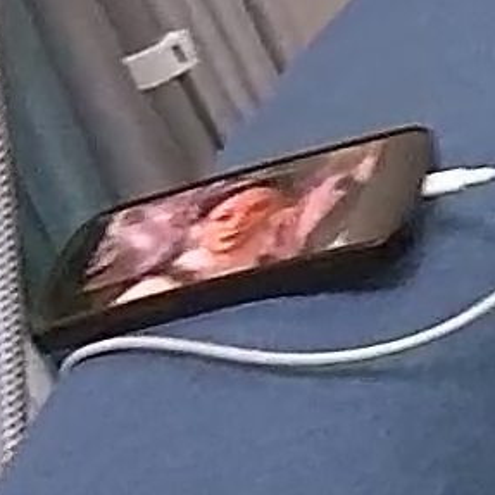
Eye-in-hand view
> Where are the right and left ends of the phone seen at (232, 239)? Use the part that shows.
(443, 178) and (27, 310)
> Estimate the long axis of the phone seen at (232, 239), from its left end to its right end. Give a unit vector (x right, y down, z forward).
[0.90, -0.24, -0.37]
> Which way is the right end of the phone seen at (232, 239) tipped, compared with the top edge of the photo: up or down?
up
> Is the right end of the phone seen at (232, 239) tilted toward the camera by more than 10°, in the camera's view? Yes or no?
yes
